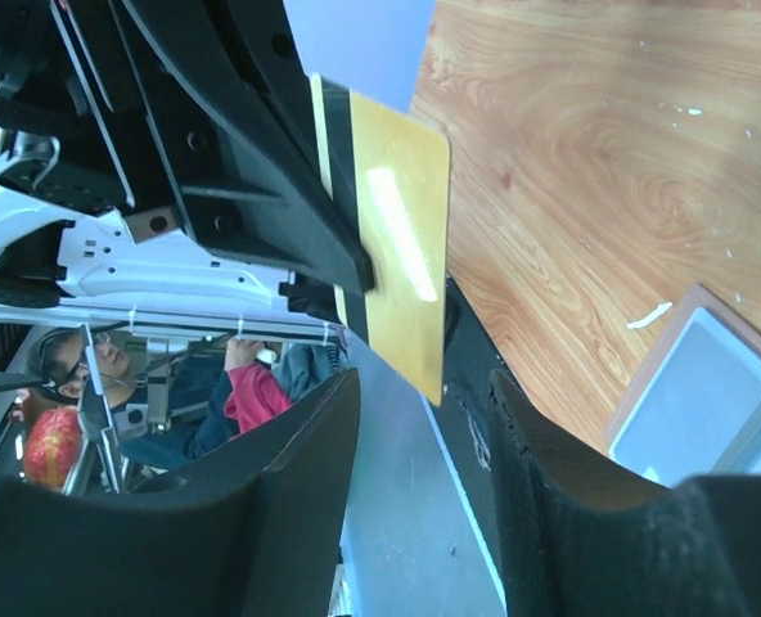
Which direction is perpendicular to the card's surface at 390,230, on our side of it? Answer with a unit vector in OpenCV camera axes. (-0.77, 0.41, -0.49)
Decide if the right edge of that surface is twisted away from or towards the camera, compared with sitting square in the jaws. towards
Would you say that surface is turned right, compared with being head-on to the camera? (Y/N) N
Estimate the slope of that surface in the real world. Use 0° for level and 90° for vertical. 35 degrees
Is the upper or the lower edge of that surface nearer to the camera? upper
